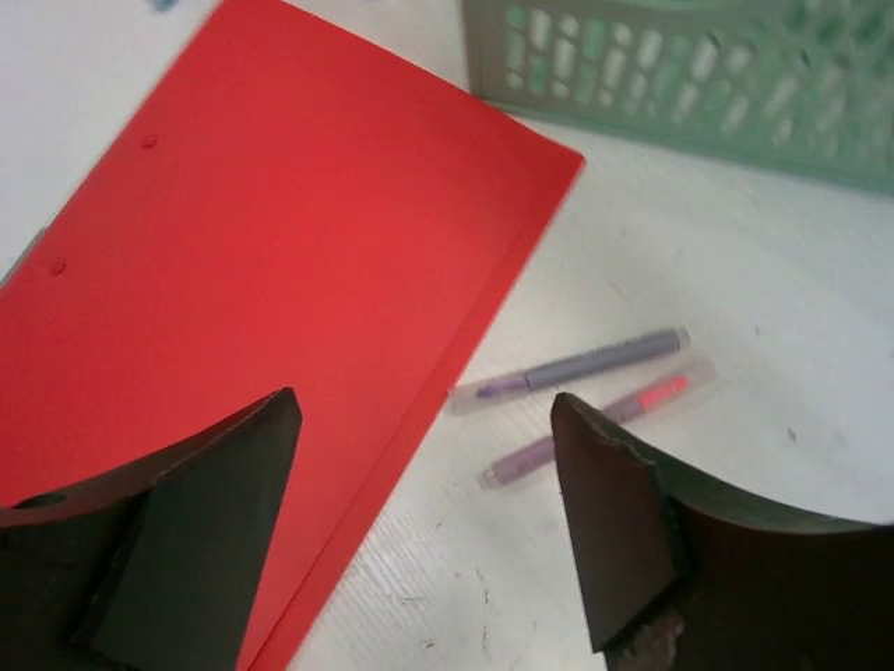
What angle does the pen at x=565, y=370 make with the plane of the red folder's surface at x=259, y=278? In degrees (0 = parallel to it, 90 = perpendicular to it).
3 deg.

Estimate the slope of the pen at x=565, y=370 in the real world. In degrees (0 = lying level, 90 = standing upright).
2 deg.

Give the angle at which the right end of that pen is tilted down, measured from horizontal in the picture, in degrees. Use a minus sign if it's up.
-16

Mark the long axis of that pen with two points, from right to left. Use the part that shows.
x=688, y=336 and x=450, y=402

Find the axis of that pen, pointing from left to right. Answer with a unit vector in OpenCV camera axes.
x=0.96, y=-0.27, z=-0.05

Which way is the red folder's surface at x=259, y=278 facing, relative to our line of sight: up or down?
Up.

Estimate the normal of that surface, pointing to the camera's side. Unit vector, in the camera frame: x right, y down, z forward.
x=-0.06, y=-0.20, z=-0.98

